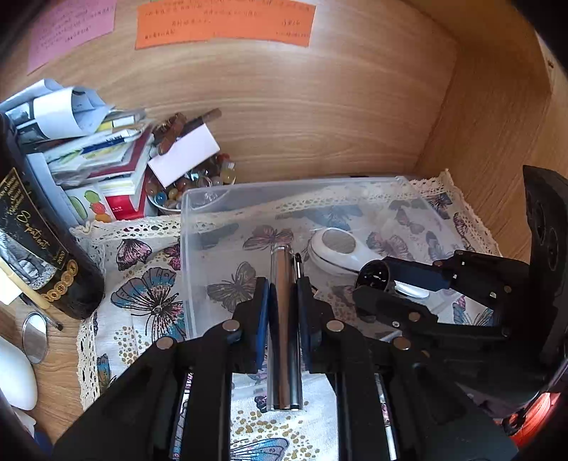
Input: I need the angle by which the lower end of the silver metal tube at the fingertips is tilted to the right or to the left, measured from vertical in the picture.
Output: 0°
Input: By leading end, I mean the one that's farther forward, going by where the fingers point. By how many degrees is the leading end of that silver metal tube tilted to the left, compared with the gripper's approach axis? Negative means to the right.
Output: 0
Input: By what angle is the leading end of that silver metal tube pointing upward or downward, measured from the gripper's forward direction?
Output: up by 29°
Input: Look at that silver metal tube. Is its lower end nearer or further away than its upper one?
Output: nearer
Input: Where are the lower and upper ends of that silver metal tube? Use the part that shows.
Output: (283, 410) and (283, 244)
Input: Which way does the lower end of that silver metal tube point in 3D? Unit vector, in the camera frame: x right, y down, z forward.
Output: [0.00, 0.71, -0.71]
